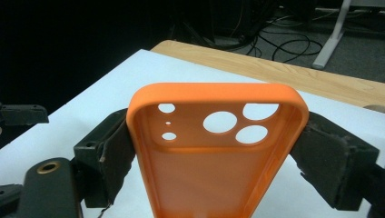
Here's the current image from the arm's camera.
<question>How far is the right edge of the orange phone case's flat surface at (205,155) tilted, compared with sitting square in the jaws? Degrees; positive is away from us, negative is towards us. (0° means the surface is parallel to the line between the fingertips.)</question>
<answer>0</answer>
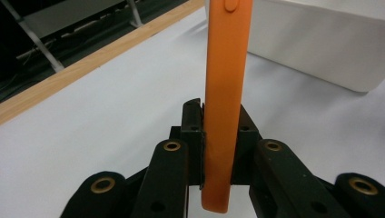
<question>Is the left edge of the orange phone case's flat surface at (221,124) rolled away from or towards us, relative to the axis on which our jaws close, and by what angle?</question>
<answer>away by 8°</answer>
